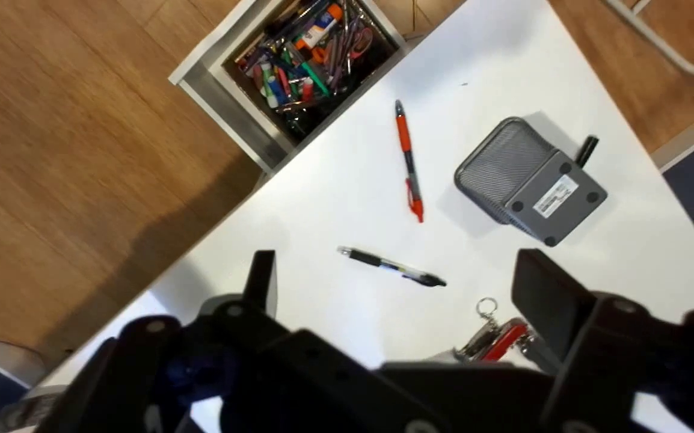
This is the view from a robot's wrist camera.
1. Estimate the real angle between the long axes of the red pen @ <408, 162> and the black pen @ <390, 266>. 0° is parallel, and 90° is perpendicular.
55°
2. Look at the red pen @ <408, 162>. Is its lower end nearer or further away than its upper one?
further away
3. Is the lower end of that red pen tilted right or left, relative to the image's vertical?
right
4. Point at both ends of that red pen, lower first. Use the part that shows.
<419, 223> and <398, 100>
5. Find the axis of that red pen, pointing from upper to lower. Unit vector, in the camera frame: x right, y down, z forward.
[0.21, 0.91, 0.35]
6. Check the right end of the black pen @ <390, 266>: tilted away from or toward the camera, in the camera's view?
away
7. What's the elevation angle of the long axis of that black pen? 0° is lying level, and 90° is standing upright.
3°
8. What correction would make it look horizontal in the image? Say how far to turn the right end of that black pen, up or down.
turn it up by 19°
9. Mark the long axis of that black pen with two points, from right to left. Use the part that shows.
<446, 285> and <337, 247>
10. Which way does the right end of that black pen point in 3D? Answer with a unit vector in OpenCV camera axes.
[0.92, 0.33, 0.22]
